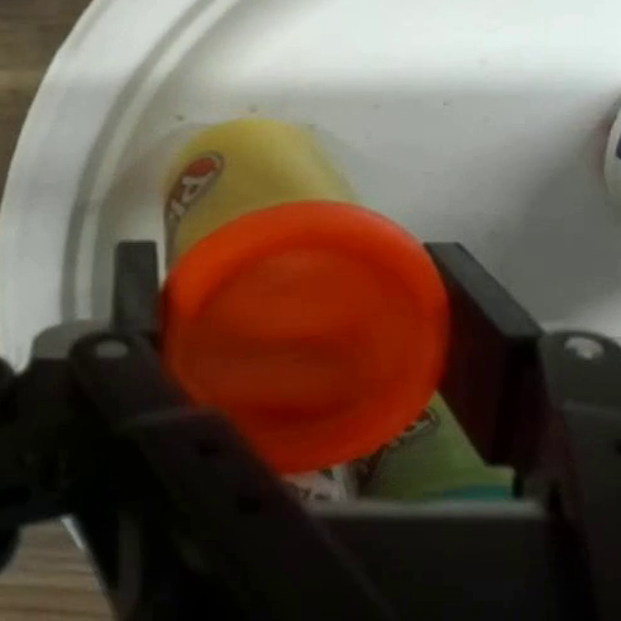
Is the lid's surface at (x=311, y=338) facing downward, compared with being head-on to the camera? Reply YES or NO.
YES

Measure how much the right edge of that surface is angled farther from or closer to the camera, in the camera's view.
10 degrees farther

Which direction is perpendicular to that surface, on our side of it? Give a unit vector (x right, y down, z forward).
[0.17, 0.39, -0.91]

